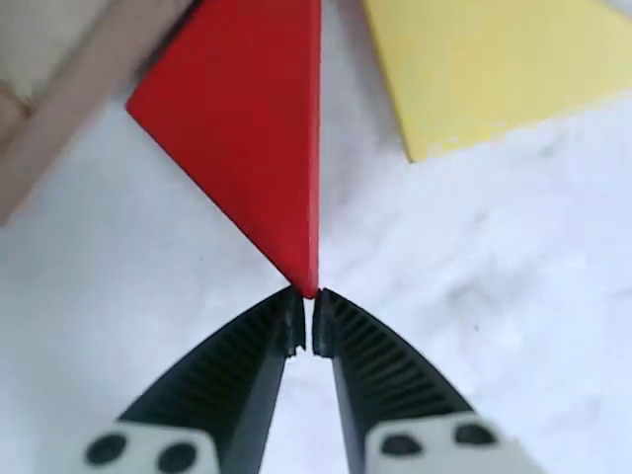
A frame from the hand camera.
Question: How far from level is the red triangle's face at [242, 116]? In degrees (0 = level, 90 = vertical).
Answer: 17°

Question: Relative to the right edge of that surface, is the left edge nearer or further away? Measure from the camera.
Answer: further away

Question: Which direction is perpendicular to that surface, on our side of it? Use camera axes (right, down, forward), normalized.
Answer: (-0.34, 0.32, -0.89)

